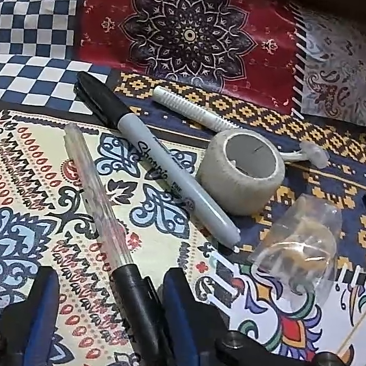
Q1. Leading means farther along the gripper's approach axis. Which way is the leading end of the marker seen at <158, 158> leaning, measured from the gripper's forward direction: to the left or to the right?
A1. left

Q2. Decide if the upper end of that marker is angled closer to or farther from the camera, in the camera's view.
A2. farther

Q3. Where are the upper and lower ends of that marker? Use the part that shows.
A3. <76, 74> and <236, 244>

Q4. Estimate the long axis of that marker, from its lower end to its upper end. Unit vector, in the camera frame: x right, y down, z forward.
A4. [-0.64, -0.69, 0.33]

